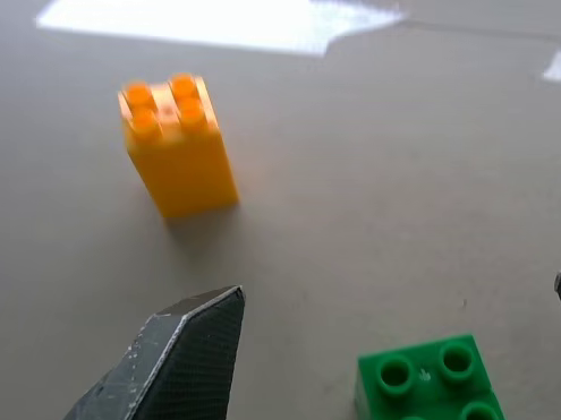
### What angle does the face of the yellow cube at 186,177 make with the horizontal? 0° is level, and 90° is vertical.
86°.

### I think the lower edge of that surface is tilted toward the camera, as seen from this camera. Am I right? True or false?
False.

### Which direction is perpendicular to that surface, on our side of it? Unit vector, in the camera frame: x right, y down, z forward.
[0.16, 0.67, -0.72]

